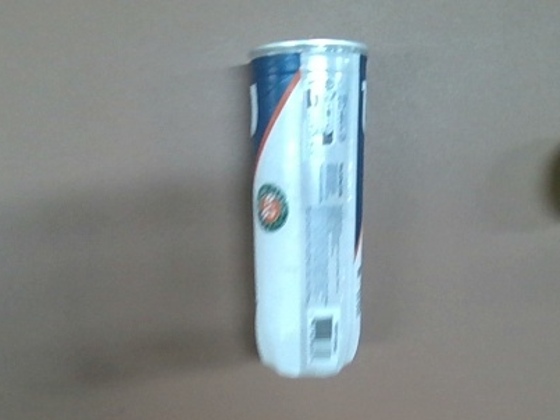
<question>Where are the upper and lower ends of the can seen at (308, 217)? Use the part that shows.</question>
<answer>(307, 39) and (308, 376)</answer>
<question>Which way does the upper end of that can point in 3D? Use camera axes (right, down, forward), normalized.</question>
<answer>(-0.02, -1.00, -0.08)</answer>
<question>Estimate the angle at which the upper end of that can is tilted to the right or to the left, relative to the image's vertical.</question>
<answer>0 degrees.</answer>
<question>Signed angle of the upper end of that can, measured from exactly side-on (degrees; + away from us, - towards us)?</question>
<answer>-6</answer>
